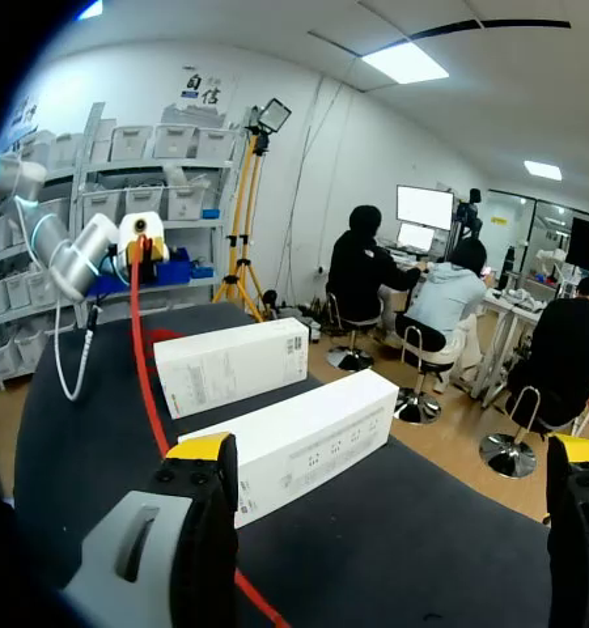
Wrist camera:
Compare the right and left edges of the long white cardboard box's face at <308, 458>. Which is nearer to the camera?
Left.

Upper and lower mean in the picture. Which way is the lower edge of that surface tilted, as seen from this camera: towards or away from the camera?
Away.

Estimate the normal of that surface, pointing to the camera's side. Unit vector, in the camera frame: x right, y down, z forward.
[0.52, 0.32, -0.80]

